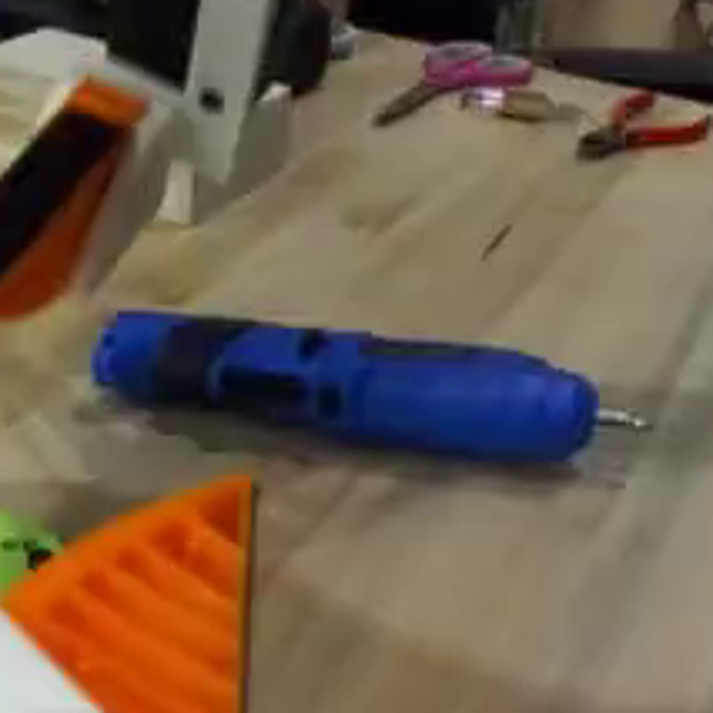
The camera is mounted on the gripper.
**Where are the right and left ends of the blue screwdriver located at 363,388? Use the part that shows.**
646,434 and 96,344

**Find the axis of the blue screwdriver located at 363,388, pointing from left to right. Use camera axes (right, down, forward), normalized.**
x=0.98, y=0.16, z=-0.09

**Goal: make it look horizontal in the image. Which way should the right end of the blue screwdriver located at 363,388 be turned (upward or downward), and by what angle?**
Turn it 9 degrees upward.

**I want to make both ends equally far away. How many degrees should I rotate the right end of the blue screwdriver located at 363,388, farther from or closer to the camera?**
Turn it 5 degrees farther from the camera.

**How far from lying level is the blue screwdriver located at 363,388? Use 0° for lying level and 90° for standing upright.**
1 degree.

